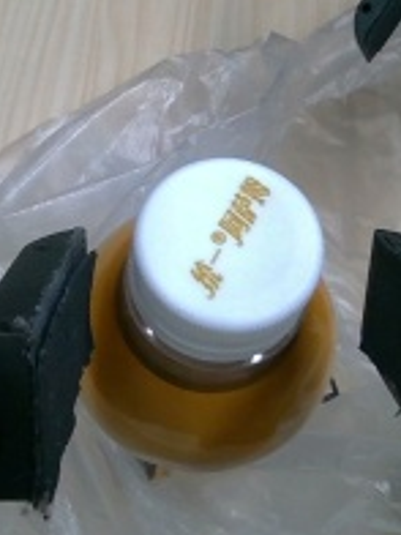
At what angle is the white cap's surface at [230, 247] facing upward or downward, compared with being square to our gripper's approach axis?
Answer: upward by 42 deg
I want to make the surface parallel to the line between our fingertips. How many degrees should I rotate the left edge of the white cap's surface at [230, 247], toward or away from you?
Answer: turn it away from me by 3 deg
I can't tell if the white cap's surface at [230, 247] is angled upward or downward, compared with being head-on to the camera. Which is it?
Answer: upward
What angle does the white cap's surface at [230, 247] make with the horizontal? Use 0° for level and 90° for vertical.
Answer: 2 deg
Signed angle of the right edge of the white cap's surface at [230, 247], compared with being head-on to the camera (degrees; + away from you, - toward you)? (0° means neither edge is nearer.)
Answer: 9
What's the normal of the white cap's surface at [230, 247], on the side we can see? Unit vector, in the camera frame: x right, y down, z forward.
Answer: x=0.09, y=-0.35, z=-0.93
